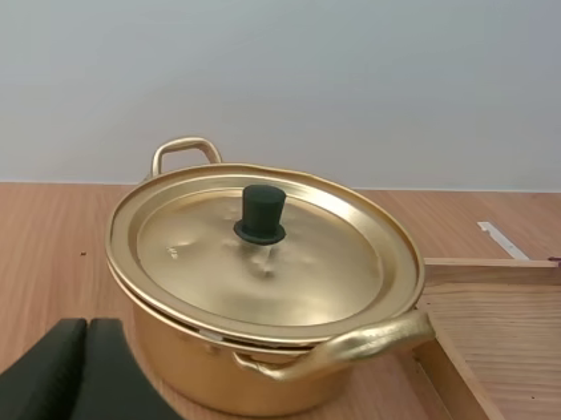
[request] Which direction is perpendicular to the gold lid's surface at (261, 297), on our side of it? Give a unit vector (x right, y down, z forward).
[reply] (0.13, -0.86, -0.49)
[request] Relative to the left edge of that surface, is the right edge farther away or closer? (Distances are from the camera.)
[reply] farther away
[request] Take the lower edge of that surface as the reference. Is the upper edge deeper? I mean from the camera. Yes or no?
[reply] yes
